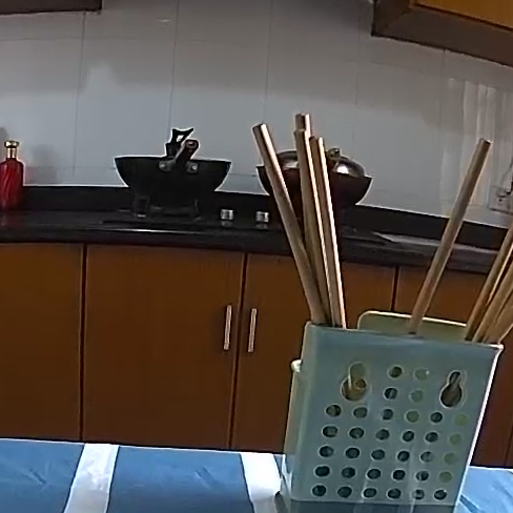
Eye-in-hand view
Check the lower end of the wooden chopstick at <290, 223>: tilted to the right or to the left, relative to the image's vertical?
Right
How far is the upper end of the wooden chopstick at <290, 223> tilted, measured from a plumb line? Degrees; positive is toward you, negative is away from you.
13
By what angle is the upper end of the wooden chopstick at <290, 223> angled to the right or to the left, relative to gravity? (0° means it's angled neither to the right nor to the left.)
Left by 23°
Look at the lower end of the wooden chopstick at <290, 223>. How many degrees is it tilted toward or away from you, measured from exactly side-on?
Away by 13°
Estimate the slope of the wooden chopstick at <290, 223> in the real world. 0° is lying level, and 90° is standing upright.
65°
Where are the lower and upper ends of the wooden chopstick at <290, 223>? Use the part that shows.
<320, 323> and <257, 124>
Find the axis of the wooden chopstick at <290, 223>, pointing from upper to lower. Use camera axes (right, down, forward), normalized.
x=0.30, y=0.92, z=0.25
